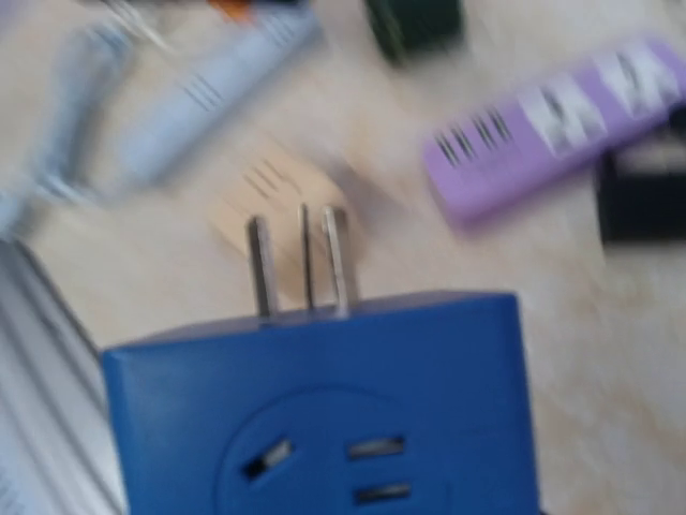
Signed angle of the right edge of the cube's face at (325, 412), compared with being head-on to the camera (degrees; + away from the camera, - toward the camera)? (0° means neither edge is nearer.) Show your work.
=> Normal (right, down, forward): (0.04, -0.11, -0.99)
Result: 0
